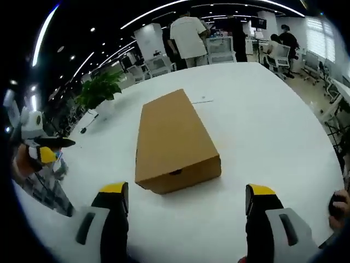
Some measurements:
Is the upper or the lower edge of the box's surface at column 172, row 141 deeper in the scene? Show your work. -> Normal (right, down, forward): [-0.33, -0.68, -0.65]
Result: Upper.
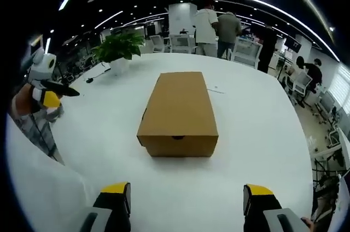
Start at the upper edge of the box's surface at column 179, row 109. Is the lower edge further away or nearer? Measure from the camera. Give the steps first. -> Normal (right, down, forward): [-0.07, -0.72, -0.69]
Result: Nearer.
